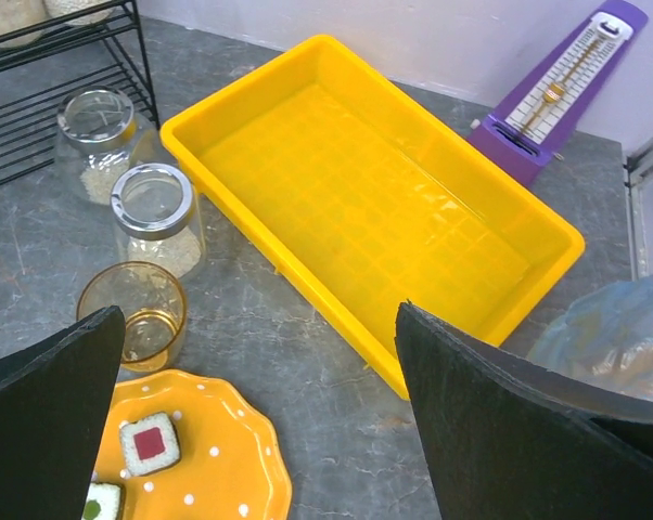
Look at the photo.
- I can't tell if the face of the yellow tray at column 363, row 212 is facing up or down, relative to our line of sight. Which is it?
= up
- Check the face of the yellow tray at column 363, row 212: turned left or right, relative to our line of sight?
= right
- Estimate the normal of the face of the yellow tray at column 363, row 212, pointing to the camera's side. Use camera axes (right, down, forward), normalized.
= [0.18, -0.43, -0.89]
